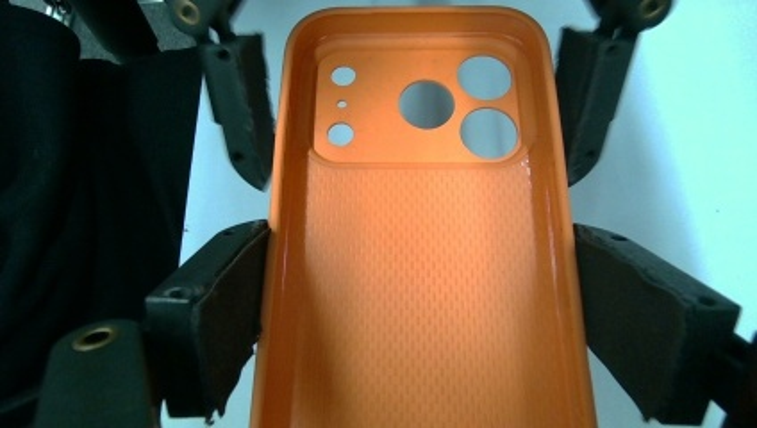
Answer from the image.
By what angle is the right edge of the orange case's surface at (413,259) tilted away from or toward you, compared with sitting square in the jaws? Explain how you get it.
Normal (right, down, forward): (-0.04, -0.26, -0.97)
Line between the fingertips: (1.00, 0.01, 0.01)
Result: 3° toward
